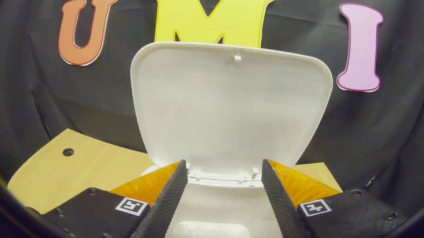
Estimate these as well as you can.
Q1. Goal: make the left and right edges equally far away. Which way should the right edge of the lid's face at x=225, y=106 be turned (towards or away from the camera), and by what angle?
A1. Turn it away from the camera by 1°

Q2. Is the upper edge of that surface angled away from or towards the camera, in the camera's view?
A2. Towards

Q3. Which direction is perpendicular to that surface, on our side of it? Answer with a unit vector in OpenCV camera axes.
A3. x=-0.09, y=0.57, z=-0.82

